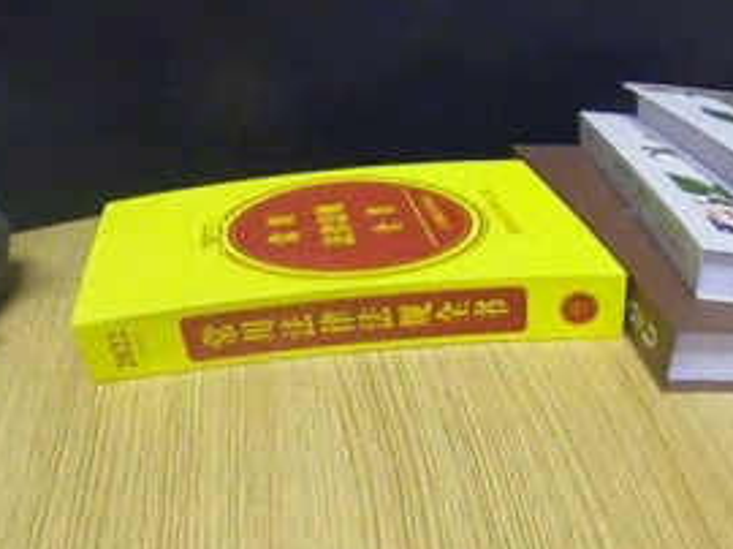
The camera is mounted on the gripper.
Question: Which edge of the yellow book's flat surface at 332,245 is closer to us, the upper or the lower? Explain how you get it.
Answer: Normal (right, down, forward): x=-0.09, y=-0.87, z=-0.48
Result: The lower edge

